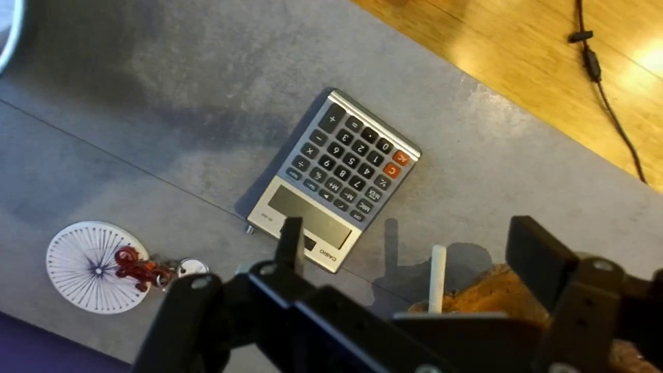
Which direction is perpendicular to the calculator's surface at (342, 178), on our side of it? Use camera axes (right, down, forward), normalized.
x=0.03, y=0.28, z=-0.96
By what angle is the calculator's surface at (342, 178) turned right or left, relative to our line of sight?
right by 4°
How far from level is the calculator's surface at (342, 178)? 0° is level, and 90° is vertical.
2°
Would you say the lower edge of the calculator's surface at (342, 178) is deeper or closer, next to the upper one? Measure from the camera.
deeper
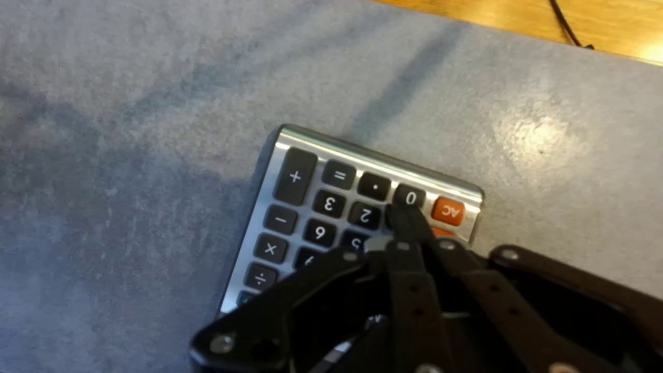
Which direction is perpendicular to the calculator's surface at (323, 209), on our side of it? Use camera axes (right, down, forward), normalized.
x=0.00, y=0.00, z=-1.00
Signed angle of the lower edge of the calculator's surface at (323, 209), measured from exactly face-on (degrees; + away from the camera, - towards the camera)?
4
